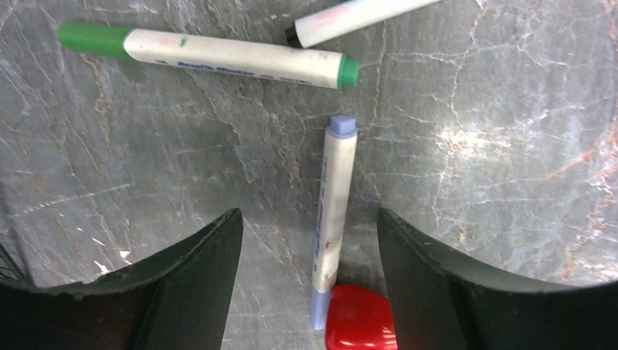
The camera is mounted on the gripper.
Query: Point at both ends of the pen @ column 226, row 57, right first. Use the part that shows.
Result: column 358, row 75 and column 58, row 35
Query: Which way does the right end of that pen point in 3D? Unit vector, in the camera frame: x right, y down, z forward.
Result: [0.98, 0.17, -0.11]
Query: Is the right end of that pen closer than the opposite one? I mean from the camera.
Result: Yes
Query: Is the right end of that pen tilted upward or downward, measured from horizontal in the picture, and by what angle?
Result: 8 degrees down
